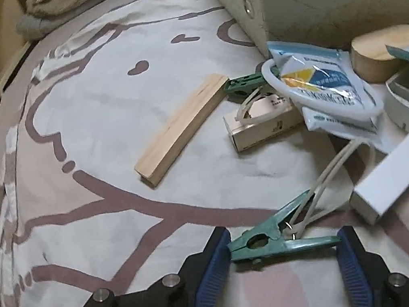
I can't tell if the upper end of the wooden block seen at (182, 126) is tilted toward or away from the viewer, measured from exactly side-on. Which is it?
away
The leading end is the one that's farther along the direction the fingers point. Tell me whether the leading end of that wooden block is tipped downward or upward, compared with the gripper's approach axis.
up
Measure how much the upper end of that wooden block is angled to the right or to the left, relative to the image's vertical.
39 degrees right
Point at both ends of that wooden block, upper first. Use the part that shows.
(226, 76) and (143, 179)
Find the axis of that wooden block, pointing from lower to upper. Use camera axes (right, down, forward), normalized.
x=0.56, y=-0.77, z=0.31
